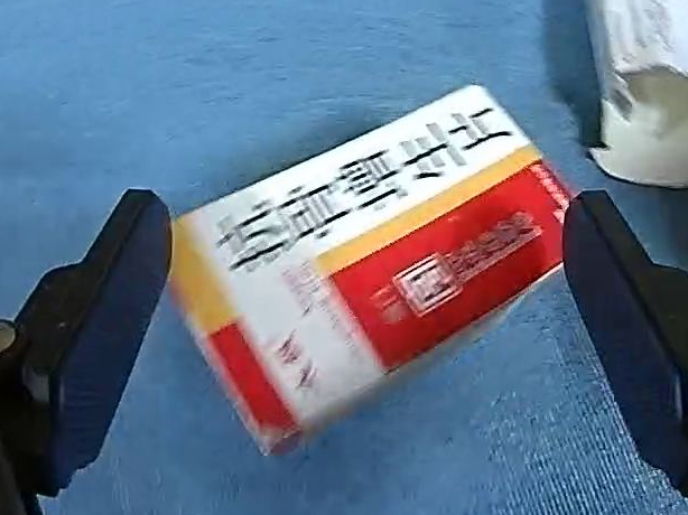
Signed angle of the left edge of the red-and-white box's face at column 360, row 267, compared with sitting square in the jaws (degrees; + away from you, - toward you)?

-7

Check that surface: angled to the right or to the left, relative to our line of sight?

right

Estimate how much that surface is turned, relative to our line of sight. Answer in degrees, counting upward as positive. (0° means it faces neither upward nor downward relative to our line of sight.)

19

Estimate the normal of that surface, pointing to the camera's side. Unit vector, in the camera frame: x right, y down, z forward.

x=0.12, y=-0.33, z=-0.94

